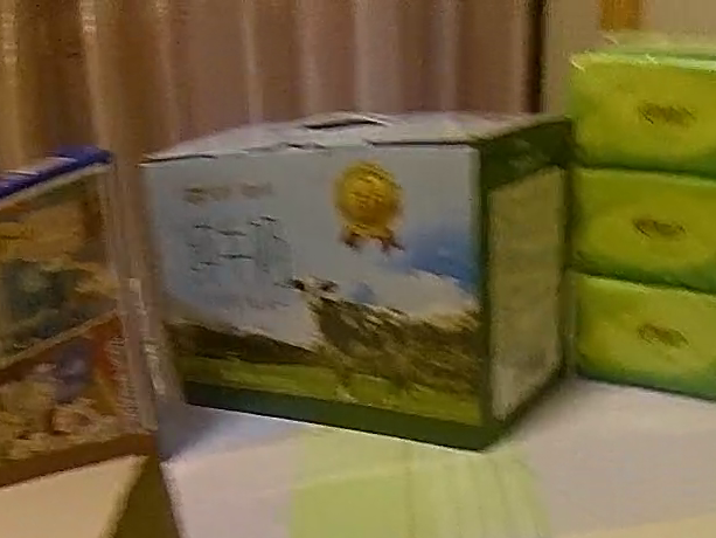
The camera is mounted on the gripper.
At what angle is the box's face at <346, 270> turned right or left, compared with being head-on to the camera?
left by 38°
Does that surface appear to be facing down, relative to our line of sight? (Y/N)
Y
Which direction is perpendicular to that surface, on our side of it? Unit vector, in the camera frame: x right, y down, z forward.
(-0.57, 0.30, -0.76)
